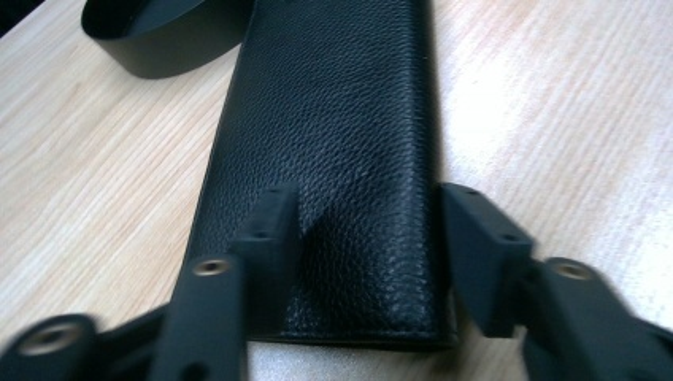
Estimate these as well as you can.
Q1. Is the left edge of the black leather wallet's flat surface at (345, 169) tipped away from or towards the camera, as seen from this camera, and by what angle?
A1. Away by 23°

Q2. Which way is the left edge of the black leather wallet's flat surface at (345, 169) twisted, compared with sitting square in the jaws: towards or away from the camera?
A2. Away

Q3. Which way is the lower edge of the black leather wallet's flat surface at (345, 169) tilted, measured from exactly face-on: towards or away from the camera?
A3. Towards

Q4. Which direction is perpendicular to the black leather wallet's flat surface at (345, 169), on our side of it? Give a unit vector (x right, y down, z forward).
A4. (-0.36, -0.44, -0.82)

